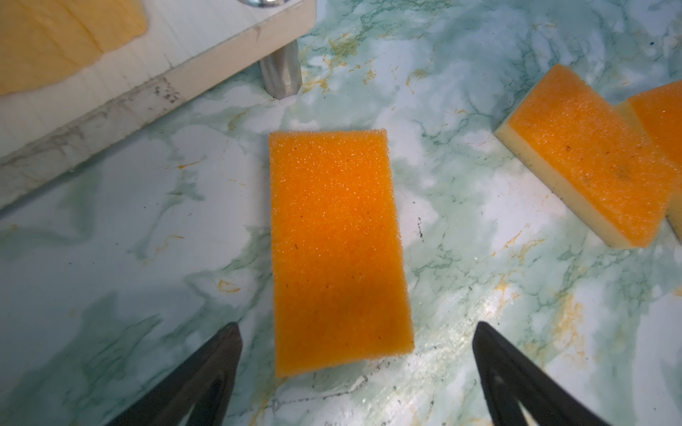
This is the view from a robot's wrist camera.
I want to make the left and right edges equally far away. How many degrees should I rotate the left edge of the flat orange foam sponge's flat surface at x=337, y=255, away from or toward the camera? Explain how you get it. Normal (right, down, forward): x=0.09, y=-0.17, z=-0.98
Result: Turn it 5° away from the camera
